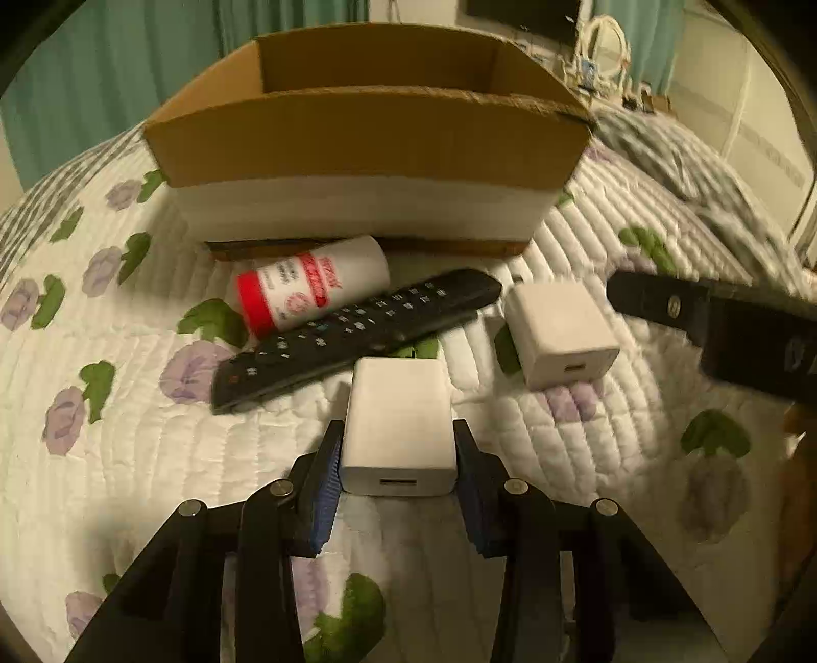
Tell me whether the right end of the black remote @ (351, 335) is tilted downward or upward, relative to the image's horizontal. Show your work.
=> Ends: right (498, 279); left (207, 396)
Result: Up.
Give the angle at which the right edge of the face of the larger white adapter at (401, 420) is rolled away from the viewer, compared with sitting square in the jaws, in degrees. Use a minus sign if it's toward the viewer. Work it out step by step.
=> Normal (right, down, forward): [0.03, -0.80, -0.60]
Line between the fingertips: [1.00, 0.01, 0.05]
Result: 0
